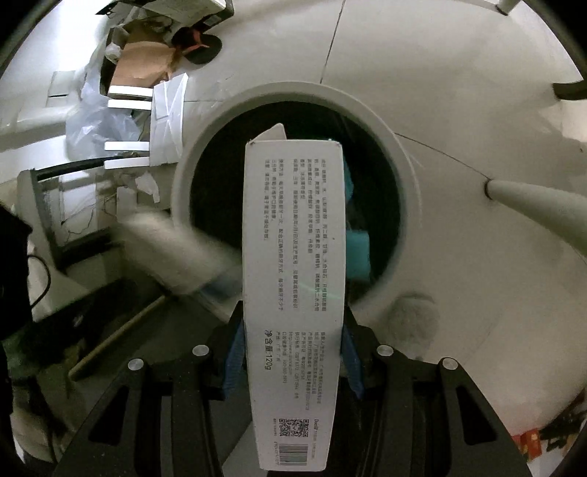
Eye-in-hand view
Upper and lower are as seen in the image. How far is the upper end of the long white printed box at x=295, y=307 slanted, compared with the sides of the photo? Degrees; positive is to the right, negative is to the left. 2
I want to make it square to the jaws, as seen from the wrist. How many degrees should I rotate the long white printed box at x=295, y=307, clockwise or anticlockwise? Turn it 1 degree anticlockwise.
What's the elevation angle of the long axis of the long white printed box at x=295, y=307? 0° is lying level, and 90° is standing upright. 17 degrees.
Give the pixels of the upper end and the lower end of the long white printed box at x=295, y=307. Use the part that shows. x=298, y=139 and x=289, y=471
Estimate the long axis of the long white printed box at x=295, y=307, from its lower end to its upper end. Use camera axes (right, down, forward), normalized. x=0.02, y=-1.00, z=0.02
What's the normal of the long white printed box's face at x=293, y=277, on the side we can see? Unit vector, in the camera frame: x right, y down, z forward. x=-0.01, y=-0.02, z=-1.00
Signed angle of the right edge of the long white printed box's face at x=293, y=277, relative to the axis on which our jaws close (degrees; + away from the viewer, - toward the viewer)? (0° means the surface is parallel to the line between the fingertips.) -1
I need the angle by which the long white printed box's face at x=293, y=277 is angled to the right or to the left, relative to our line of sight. 1 degree to the left.
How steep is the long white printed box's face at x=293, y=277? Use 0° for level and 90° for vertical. 26 degrees.
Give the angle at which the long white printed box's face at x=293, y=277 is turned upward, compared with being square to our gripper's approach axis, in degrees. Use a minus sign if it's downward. 13
